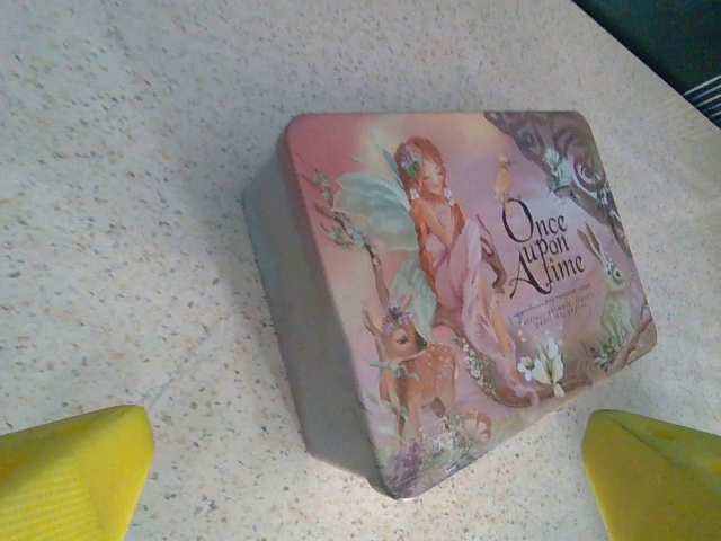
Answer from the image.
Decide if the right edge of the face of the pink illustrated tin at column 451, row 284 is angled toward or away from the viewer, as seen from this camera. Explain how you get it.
Normal (right, down, forward): (0.50, -0.20, -0.85)
Result: away

